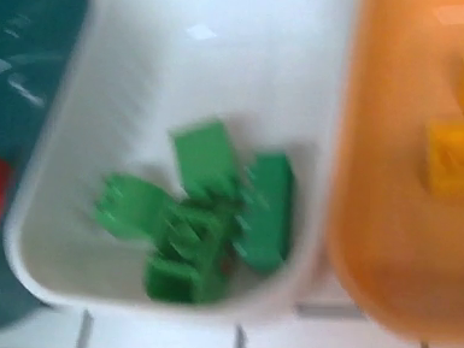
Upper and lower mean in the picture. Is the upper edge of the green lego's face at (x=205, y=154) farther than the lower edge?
yep
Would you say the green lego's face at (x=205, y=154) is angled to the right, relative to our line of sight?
nope
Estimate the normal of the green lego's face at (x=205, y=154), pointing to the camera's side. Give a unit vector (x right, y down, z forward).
[-0.31, -0.51, -0.80]
